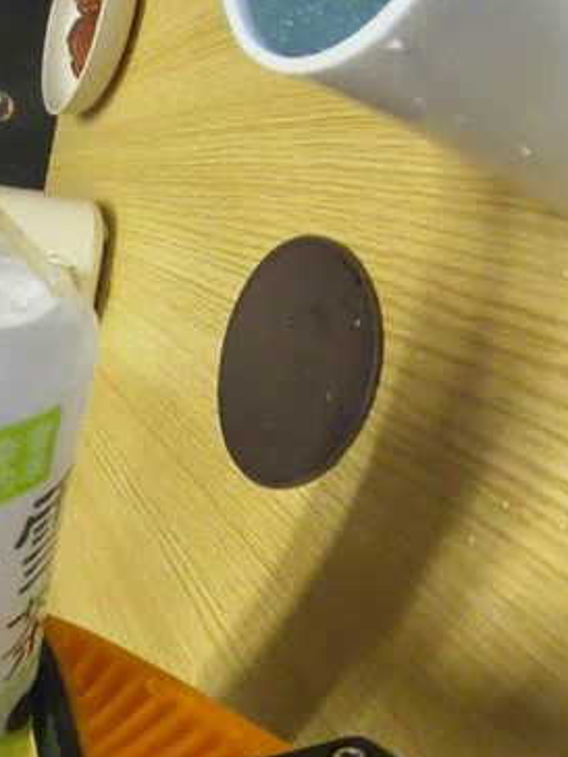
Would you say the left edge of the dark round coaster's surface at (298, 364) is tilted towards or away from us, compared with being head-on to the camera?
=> Away from us.
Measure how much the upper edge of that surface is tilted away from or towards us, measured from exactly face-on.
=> Away from us by 8°.
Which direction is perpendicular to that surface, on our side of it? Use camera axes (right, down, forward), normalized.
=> [-0.78, -0.08, -0.62]
